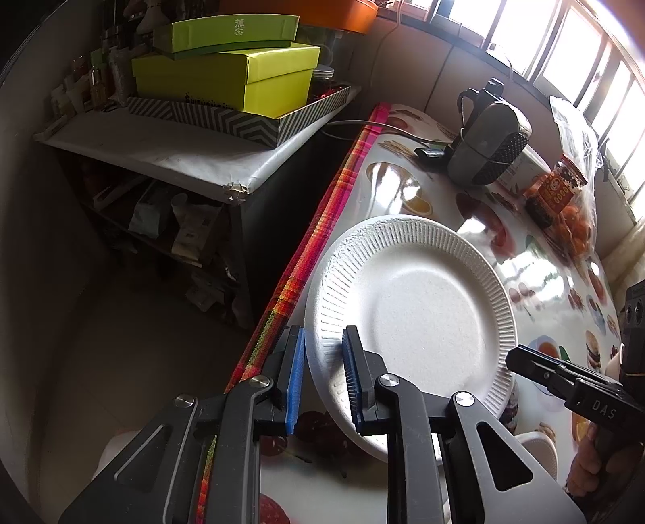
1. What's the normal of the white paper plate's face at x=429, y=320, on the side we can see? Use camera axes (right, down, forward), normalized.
x=0.22, y=-0.49, z=-0.85
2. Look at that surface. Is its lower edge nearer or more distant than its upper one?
Nearer.
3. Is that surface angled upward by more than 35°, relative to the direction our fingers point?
Yes.
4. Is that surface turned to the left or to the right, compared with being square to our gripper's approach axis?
Right.
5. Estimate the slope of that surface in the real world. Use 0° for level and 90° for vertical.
5°.
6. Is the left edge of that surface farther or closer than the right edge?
Closer.
